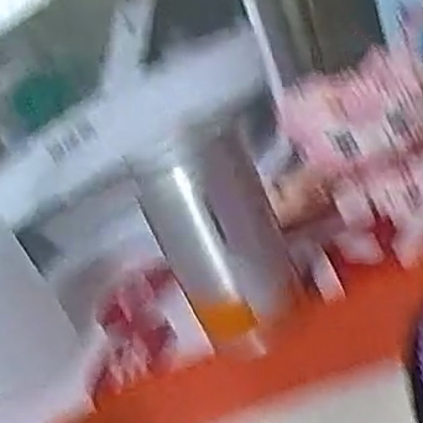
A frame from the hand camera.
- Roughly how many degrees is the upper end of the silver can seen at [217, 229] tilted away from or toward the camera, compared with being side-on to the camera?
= 18° toward
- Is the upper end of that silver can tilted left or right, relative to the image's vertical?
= Left
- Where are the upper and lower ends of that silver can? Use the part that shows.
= [173, 133] and [265, 325]
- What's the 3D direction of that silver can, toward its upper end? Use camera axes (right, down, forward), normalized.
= (-0.45, -0.85, -0.28)
